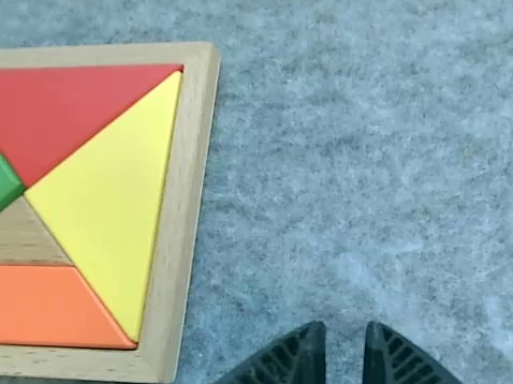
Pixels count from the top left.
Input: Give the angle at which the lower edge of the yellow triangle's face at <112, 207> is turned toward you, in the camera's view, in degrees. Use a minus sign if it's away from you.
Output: 24
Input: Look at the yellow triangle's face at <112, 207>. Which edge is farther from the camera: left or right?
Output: Left
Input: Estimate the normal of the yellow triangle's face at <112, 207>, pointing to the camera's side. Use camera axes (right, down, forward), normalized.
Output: [-0.26, -0.39, -0.88]
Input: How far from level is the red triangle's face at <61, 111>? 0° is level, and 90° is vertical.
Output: 1 degree
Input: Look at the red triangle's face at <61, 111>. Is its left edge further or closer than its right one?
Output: Further
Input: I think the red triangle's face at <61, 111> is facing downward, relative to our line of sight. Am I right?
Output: Nope
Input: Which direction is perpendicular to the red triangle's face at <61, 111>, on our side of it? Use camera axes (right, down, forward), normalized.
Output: [-0.28, -0.40, -0.88]
